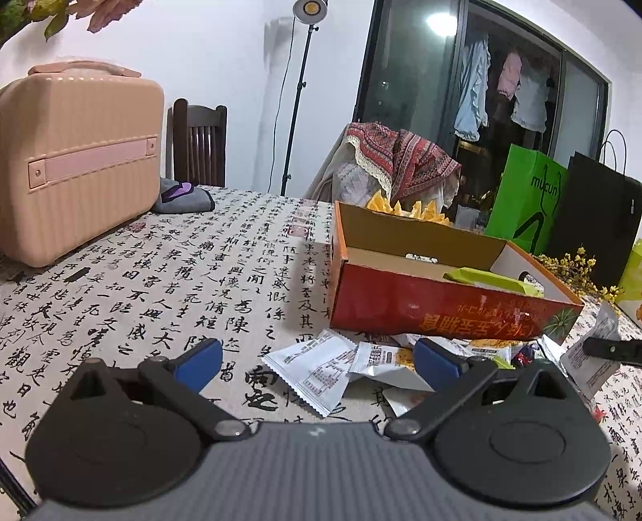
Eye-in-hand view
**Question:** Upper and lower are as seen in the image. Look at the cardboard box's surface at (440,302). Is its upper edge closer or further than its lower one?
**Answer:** Closer.

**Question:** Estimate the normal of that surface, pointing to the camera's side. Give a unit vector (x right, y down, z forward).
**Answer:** x=-0.03, y=0.45, z=-0.89

